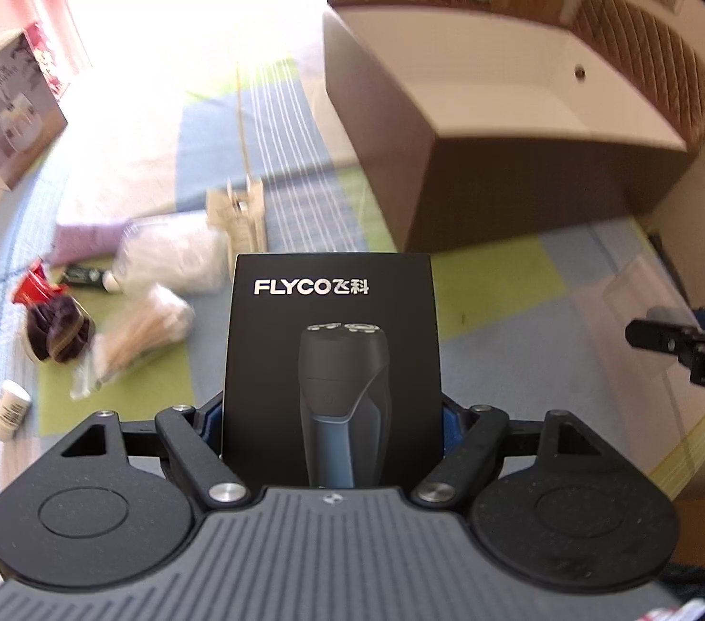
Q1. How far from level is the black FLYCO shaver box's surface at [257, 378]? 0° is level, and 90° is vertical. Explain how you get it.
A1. Normal (right, down, forward): [0.04, -0.32, -0.95]
Up: [0.04, -0.40, -0.91]
Result: 5°

